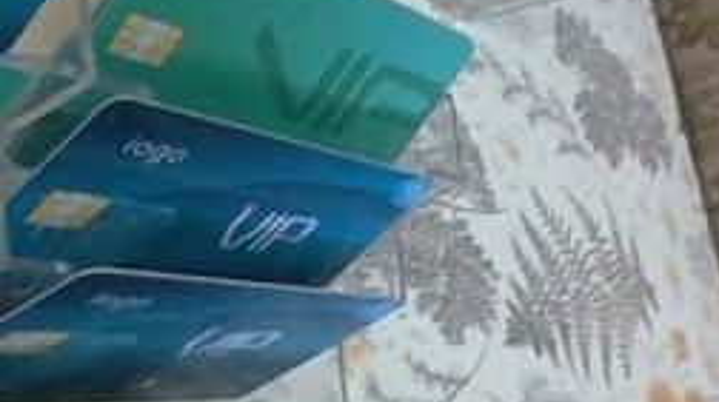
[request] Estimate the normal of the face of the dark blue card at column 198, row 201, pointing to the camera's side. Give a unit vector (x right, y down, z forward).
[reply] [0.48, 0.72, -0.50]
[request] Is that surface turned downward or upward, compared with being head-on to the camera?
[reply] down
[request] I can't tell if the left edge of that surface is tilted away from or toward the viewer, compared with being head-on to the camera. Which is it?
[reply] toward
